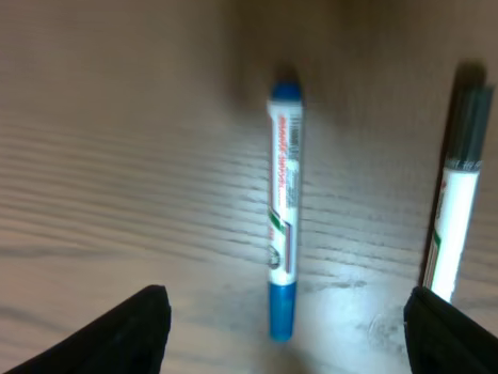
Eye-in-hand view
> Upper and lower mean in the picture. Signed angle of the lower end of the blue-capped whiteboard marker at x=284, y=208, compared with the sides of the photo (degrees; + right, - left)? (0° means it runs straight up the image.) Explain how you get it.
Ends: lower x=279, y=341; upper x=288, y=81
Result: -2
